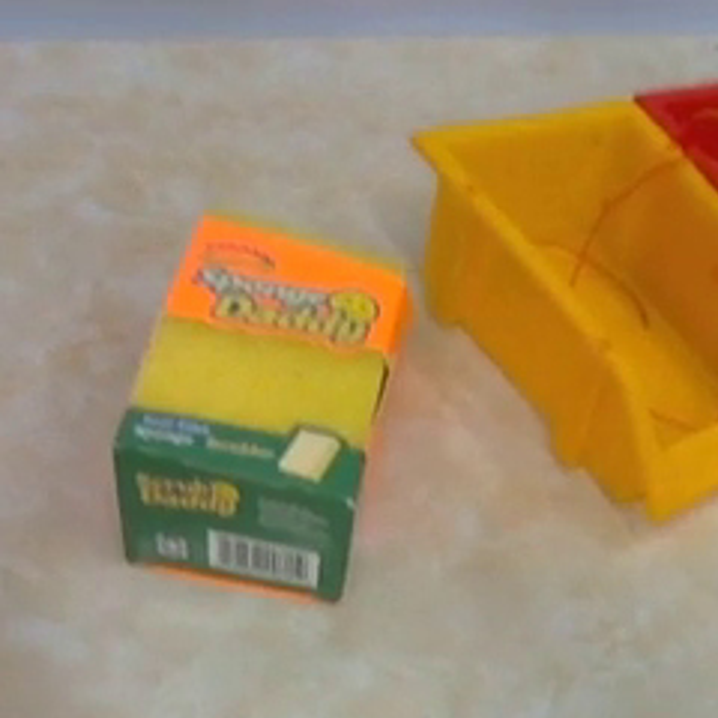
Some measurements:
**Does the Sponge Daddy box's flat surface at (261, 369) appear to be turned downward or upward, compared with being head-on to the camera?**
upward

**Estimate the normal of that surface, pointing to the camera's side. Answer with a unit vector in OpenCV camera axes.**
[0.11, -0.67, -0.73]

